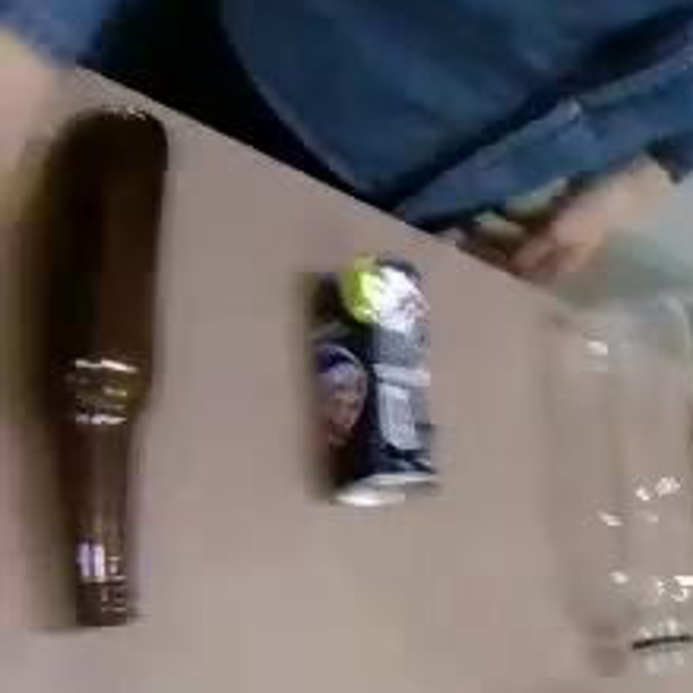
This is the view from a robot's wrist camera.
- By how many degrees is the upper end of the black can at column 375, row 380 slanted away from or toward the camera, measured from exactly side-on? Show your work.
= Ends: upper column 370, row 257; lower column 384, row 504
Axis, lower to upper (right, down, forward): x=-0.06, y=-0.93, z=0.36
Result: away from the camera by 19 degrees
